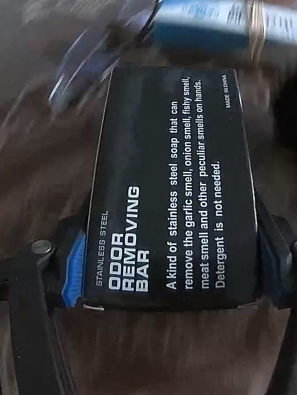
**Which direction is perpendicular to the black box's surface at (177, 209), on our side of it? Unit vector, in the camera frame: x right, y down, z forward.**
(-0.05, -0.32, -0.95)

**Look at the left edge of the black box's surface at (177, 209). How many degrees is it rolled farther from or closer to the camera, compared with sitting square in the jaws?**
closer to the camera by 1°

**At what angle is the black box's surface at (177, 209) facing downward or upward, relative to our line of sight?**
upward by 16°

